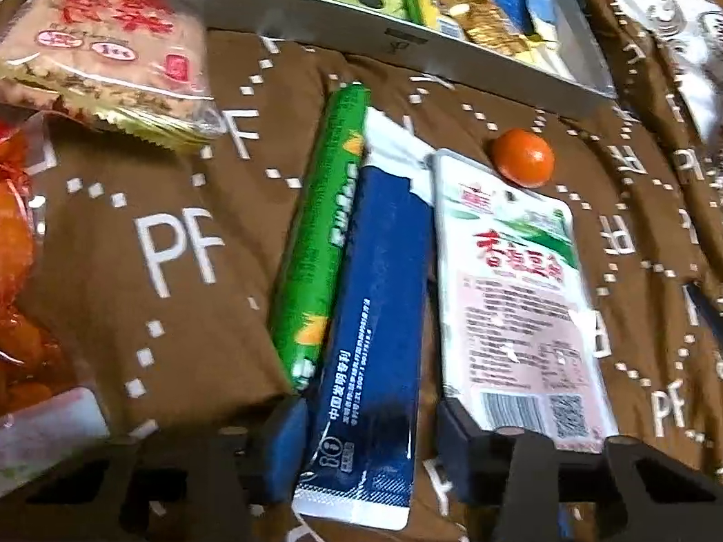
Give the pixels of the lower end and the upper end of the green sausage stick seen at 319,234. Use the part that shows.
287,388 and 355,82

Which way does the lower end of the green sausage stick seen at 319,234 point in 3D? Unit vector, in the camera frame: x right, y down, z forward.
[-0.15, 0.88, -0.45]

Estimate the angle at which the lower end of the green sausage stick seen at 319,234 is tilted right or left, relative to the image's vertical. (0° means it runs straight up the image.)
12° left

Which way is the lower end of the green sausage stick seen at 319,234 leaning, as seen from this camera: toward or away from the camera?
toward

